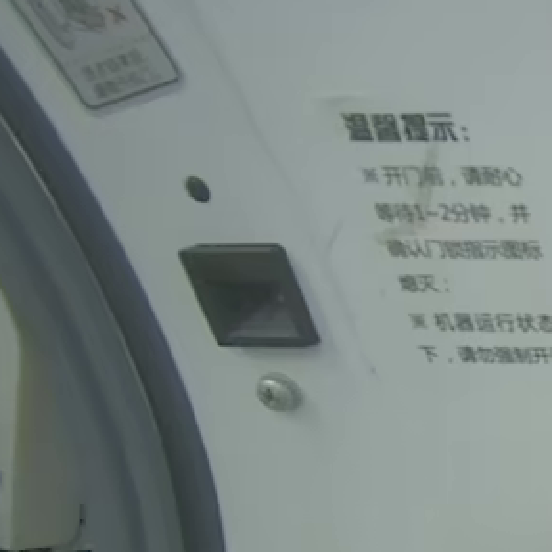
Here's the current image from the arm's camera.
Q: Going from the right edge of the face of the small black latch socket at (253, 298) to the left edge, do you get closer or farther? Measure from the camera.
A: farther
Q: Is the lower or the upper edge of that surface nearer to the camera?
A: upper
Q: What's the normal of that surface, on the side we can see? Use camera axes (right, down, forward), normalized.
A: [-0.60, 0.38, -0.70]
